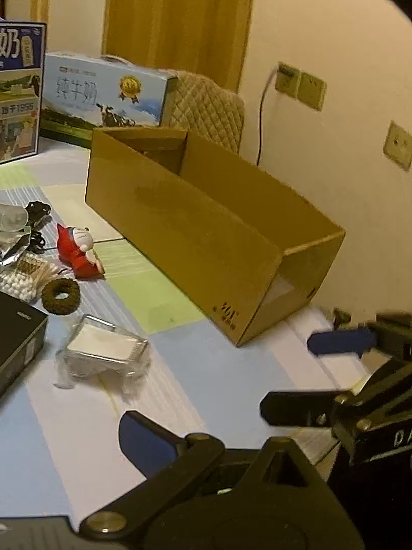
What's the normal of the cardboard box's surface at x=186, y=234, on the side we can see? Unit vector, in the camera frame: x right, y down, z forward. x=-0.65, y=0.24, z=-0.72
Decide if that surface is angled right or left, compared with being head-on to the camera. left
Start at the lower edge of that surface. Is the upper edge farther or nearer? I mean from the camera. nearer
